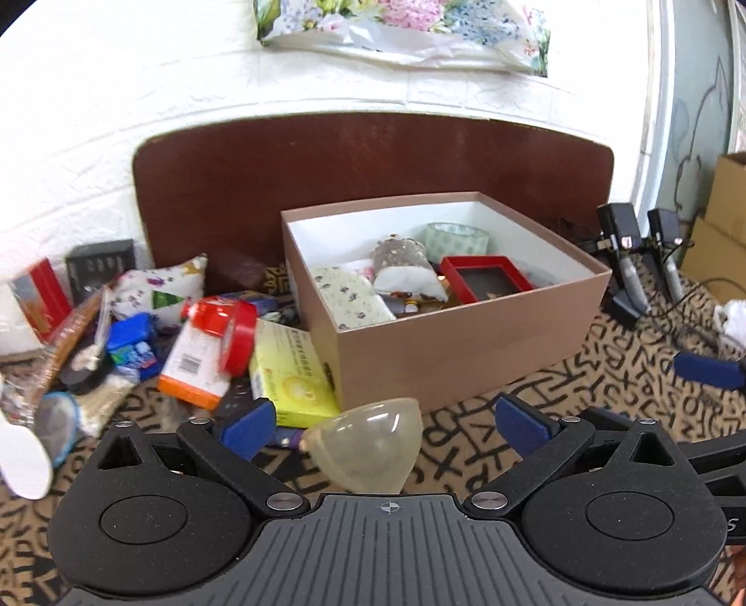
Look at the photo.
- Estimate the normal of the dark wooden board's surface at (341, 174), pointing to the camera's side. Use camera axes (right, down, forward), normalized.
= (0.33, 0.47, -0.82)
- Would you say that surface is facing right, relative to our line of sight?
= Yes.
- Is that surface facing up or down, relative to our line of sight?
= Down.
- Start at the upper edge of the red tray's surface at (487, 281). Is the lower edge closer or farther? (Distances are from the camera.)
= Closer.
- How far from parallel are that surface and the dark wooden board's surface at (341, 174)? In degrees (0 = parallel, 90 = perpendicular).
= 71 degrees.
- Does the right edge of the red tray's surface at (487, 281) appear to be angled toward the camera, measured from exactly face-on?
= No.
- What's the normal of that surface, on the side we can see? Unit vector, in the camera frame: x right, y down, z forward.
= (0.21, -0.69, -0.69)
